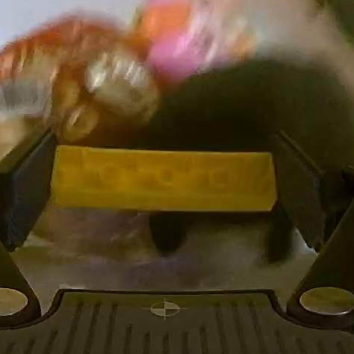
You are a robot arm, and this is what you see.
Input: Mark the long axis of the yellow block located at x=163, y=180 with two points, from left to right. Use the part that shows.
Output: x=51, y=177 and x=276, y=178
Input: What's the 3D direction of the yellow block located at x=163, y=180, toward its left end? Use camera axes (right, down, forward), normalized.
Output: [-1.00, -0.01, -0.03]
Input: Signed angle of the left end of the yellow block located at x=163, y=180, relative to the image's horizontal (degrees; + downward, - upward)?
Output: 0
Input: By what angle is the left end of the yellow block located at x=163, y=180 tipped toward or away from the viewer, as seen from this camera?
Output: toward by 1 degree
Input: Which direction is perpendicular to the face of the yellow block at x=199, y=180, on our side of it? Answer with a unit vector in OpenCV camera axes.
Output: [-0.01, -0.40, -0.92]
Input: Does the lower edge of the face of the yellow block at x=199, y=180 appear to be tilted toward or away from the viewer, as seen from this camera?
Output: toward
